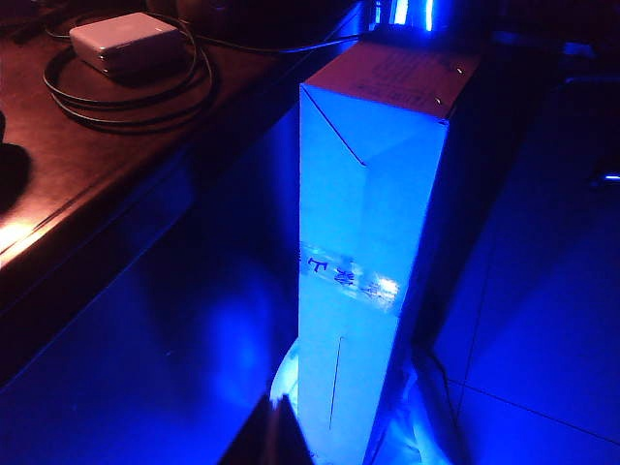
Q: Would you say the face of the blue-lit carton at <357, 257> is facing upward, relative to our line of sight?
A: no
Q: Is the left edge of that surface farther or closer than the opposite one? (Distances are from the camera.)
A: farther
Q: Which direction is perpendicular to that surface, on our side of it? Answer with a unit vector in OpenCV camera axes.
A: [-0.48, 0.57, -0.66]
